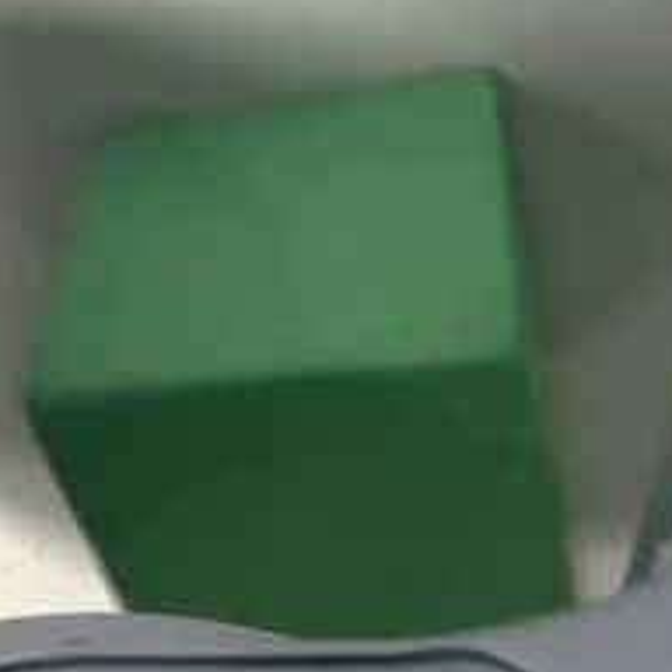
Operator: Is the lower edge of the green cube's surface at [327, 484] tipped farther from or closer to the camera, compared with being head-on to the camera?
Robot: farther
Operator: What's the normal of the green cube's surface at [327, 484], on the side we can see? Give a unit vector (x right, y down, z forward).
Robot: (-0.01, 0.63, -0.77)
